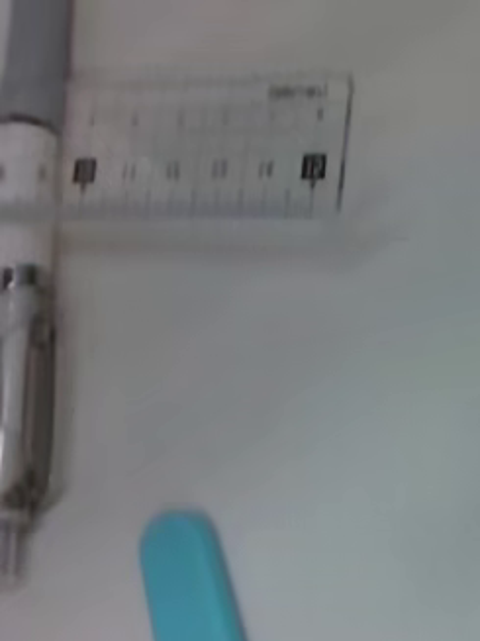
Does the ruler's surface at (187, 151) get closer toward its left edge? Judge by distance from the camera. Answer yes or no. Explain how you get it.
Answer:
Normal (right, down, forward): (-0.53, -0.26, -0.81)
Result: No
